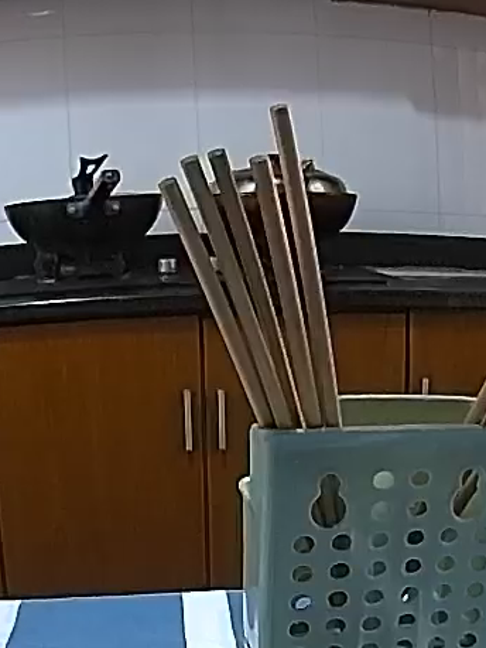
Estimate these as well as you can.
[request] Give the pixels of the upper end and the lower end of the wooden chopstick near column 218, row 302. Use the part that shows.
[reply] column 165, row 178 and column 269, row 427
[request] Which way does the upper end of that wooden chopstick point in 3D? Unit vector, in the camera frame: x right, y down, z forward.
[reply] (-0.32, -0.81, -0.49)
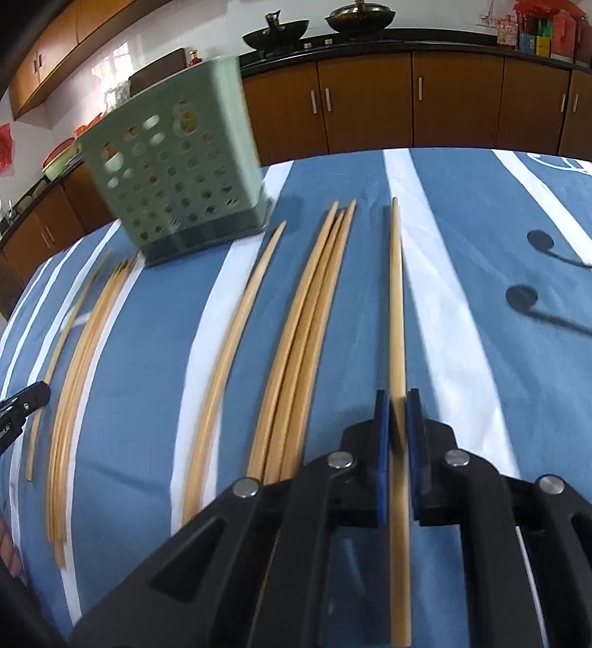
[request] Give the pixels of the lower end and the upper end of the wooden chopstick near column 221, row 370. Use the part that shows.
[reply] column 188, row 526 and column 284, row 221
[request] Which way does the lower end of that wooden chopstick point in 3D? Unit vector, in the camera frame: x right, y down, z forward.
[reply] (-0.22, 0.81, -0.55)
